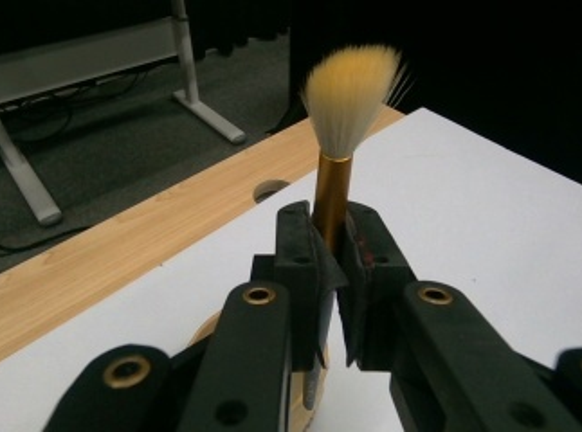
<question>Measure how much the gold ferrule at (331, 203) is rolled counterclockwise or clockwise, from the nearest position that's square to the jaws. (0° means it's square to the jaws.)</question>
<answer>1° clockwise.</answer>
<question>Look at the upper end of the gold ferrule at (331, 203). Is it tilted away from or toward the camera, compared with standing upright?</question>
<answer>Away from the camera.</answer>
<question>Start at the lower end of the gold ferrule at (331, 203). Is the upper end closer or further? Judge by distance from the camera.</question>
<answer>Closer.</answer>
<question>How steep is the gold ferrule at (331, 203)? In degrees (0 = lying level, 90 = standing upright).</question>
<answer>71°.</answer>
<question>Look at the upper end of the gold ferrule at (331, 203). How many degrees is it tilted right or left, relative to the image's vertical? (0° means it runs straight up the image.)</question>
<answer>5° right.</answer>
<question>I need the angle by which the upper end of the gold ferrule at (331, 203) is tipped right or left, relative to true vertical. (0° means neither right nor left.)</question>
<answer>4° left.</answer>
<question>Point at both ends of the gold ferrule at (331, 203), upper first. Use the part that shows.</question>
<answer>(335, 154) and (327, 252)</answer>
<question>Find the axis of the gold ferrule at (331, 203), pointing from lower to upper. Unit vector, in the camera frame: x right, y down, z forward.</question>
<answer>(0.03, -0.89, -0.46)</answer>
